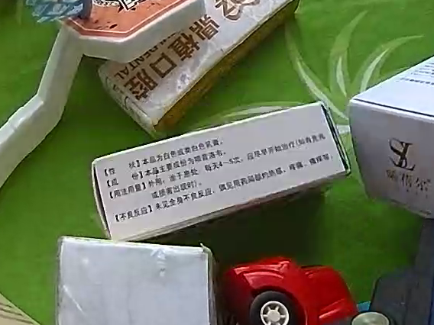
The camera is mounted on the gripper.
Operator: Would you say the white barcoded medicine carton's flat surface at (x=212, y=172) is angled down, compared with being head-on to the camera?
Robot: no
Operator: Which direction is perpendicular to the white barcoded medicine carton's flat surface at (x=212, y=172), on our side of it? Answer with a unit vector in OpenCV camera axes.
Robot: (-0.02, -0.33, -0.95)
